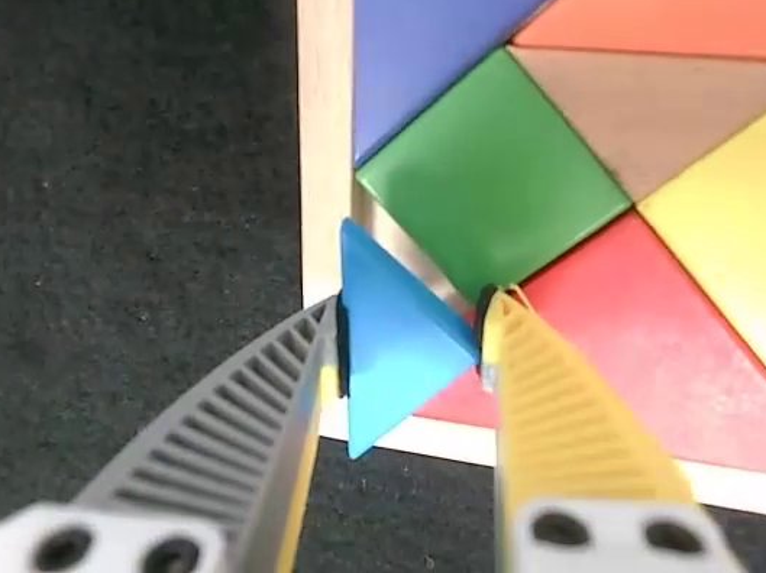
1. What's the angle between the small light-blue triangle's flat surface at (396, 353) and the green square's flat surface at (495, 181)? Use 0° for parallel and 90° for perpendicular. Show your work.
Normal (right, down, forward): x=-0.14, y=0.40, z=-0.90
Other normal: x=-0.22, y=0.41, z=-0.89
Result: 4°
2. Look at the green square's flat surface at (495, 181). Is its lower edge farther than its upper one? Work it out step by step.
Normal (right, down, forward): x=-0.22, y=0.41, z=-0.89
Result: yep
